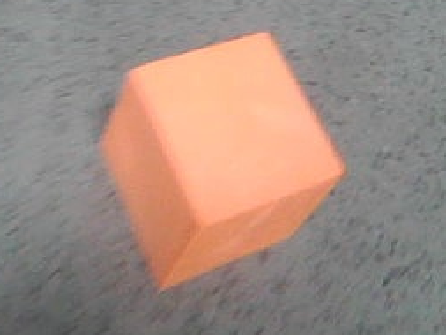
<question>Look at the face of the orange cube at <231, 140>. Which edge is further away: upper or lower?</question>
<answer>Upper.</answer>
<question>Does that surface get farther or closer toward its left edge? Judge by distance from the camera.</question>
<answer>Closer.</answer>
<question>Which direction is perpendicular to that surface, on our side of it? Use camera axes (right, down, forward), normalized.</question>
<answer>[0.28, -0.44, -0.85]</answer>
